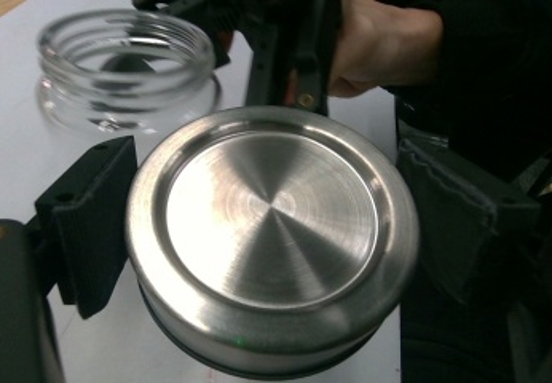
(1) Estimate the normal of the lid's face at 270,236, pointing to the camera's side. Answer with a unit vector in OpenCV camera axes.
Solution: (0.11, -0.53, -0.84)
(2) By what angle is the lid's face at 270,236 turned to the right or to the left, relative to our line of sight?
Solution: To the right by 6 degrees
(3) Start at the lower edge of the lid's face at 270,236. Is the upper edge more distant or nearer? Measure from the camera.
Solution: More distant
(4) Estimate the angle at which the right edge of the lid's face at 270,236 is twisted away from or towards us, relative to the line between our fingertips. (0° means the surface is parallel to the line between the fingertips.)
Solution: Away from us by 2 degrees
